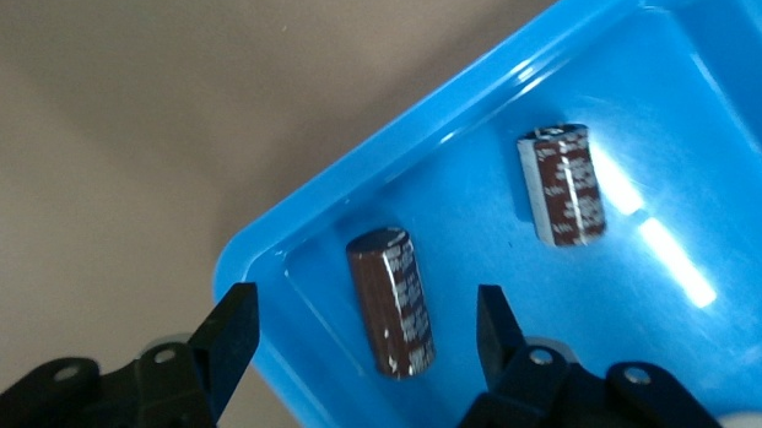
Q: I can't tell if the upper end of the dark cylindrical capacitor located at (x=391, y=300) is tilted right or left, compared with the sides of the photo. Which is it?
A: left
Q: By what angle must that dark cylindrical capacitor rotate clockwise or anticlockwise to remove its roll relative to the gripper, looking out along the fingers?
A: turn it 10 degrees clockwise
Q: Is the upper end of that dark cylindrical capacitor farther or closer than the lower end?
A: closer
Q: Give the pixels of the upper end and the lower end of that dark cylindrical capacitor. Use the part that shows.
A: (x=377, y=230) and (x=407, y=376)
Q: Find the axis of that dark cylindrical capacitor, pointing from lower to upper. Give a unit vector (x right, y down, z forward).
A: x=-0.20, y=-0.93, z=-0.30
